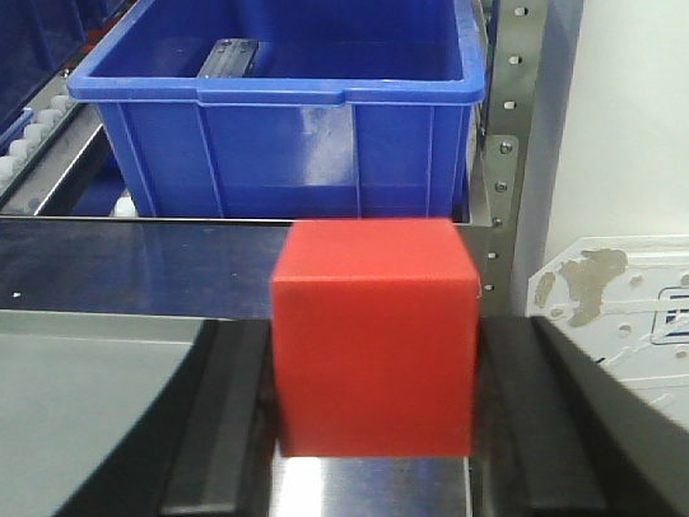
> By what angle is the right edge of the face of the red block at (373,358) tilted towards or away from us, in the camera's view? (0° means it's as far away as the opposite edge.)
away from us by 4°
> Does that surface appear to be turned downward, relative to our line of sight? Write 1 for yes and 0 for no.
1
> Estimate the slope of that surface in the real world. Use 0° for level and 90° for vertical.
85°
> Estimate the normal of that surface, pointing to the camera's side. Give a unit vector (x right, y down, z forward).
x=0.02, y=0.51, z=-0.86
